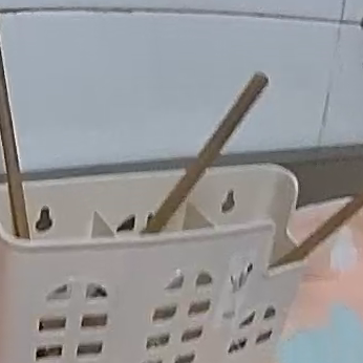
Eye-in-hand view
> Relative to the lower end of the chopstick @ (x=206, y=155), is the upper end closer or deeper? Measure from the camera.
closer
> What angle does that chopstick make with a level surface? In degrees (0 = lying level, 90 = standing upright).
63°
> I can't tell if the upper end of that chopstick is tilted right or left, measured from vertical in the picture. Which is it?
right
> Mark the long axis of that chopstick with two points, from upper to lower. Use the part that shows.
(x=264, y=74) and (x=146, y=236)
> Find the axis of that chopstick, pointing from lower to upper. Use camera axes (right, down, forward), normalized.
(0.58, -0.78, -0.24)
